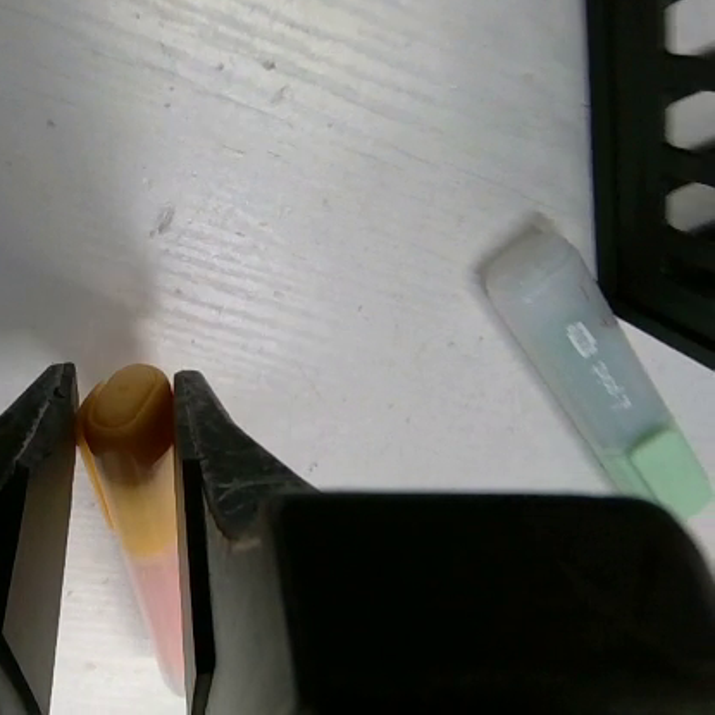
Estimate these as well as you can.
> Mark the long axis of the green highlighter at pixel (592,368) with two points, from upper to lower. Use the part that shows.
(514,239) and (683,517)
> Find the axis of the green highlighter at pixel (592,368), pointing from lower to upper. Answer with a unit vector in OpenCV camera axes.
x=-0.50, y=-0.64, z=-0.59
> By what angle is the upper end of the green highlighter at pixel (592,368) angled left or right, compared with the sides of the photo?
31° left
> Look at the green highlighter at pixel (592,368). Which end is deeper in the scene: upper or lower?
lower
